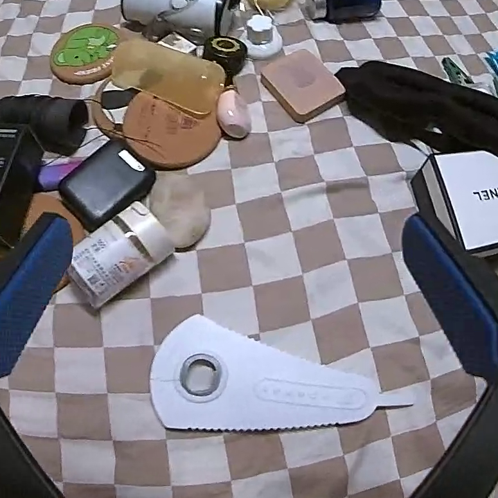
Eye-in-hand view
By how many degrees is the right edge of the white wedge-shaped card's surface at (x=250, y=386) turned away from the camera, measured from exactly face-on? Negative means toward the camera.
2

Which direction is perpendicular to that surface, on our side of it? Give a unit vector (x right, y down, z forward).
(0.03, -0.33, -0.94)

